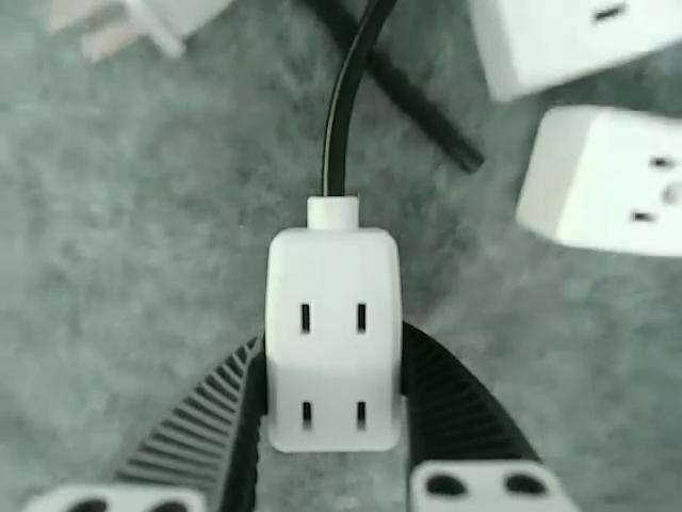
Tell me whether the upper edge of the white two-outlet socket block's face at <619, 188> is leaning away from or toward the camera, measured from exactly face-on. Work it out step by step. Normal (right, down, forward): (0.12, 0.32, -0.94)
Result: toward
